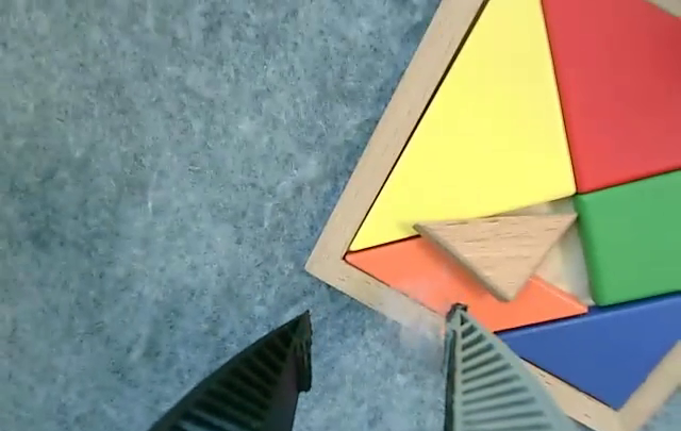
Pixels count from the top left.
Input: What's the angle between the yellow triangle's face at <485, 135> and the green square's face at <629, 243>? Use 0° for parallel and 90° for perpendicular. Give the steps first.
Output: Normal (right, down, forward): [-0.21, 0.19, -0.96]
Other normal: [-0.18, 0.20, -0.96]
Result: 2 degrees
